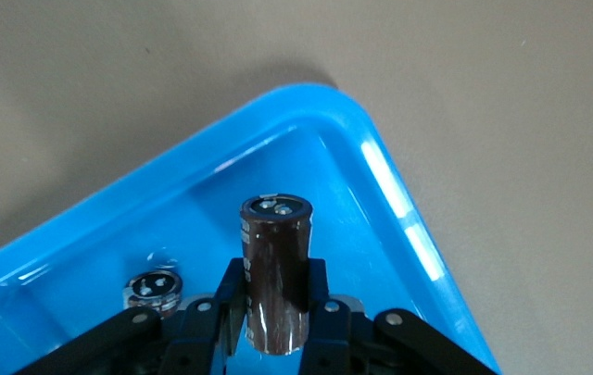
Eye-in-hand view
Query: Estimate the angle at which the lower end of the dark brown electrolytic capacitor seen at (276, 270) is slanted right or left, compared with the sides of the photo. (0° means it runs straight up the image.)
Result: Left by 1 deg.
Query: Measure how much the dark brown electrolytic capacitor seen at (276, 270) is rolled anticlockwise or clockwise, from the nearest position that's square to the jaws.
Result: Clockwise by 2 deg.
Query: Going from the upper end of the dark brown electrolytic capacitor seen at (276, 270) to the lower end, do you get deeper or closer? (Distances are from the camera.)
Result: Deeper.
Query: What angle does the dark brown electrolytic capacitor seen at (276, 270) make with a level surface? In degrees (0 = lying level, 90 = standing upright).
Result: 3 deg.
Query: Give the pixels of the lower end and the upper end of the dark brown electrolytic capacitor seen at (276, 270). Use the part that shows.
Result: (275, 354) and (277, 195)
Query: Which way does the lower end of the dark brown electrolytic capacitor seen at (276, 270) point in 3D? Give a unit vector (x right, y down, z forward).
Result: [-0.02, 0.96, 0.27]
